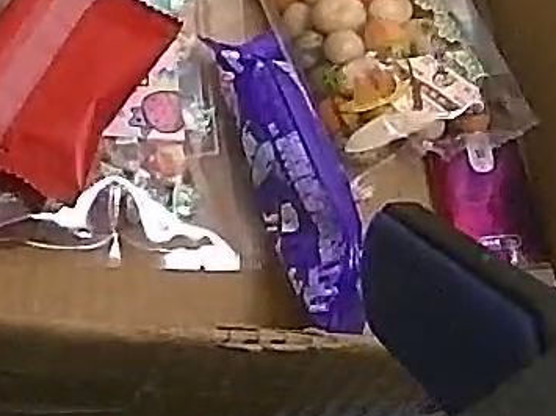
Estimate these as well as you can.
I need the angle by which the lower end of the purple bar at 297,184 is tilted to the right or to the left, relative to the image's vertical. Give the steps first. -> Ends: lower 346,336; upper 245,31
Result: Right by 18 deg.
